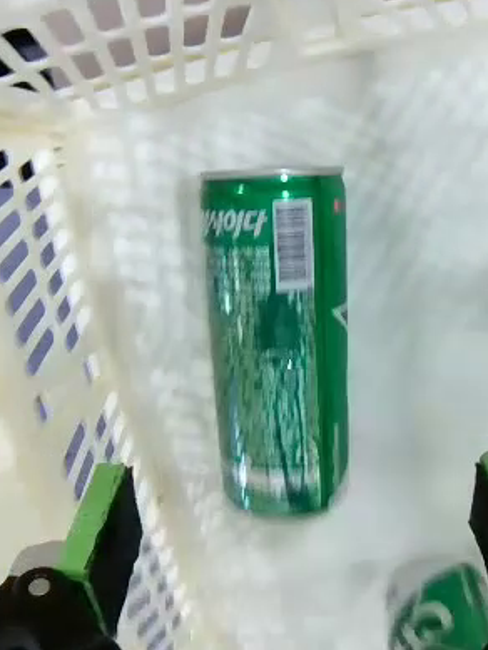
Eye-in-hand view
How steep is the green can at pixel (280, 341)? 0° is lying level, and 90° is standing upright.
1 degree
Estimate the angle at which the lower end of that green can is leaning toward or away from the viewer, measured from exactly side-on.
20 degrees away
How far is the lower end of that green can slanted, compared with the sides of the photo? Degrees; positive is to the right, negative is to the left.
5
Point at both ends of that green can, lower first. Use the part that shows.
(295, 514) and (266, 169)
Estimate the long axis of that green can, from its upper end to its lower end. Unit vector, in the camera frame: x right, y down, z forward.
(0.09, 0.95, 0.29)
